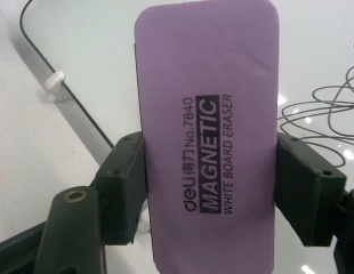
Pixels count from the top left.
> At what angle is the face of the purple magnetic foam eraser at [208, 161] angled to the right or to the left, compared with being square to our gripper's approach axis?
To the left by 8 deg.
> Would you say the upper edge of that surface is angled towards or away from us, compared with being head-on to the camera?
Towards us.
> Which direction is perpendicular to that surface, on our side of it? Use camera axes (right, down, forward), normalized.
x=-0.17, y=0.15, z=-0.97
